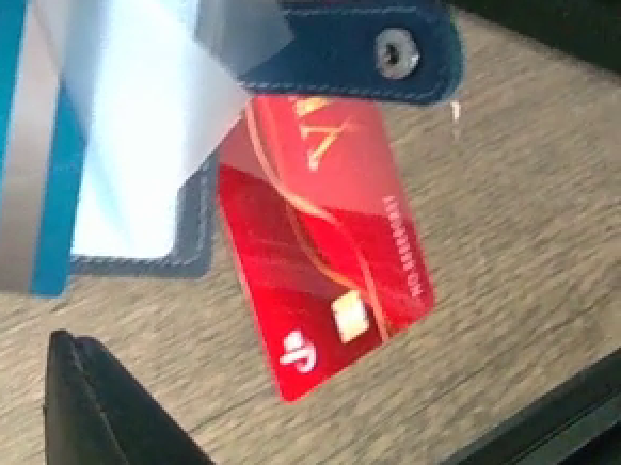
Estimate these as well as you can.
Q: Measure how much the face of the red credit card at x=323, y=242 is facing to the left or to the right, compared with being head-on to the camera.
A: right by 45 degrees
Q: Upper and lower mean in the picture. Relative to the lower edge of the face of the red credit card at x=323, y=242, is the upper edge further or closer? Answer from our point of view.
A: closer
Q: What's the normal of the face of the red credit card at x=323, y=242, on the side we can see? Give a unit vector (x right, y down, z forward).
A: [0.70, 0.10, -0.71]
